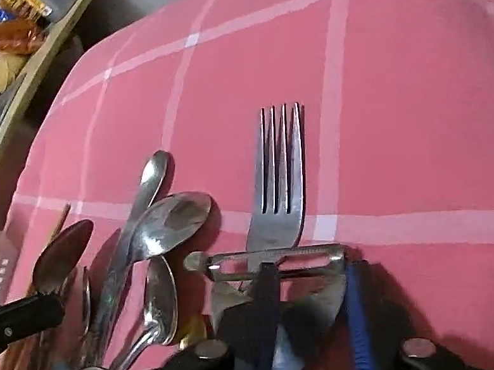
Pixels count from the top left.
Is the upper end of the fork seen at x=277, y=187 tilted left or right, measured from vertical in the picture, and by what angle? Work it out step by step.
Ends: upper x=283, y=101; lower x=272, y=272
Result: right by 3 degrees

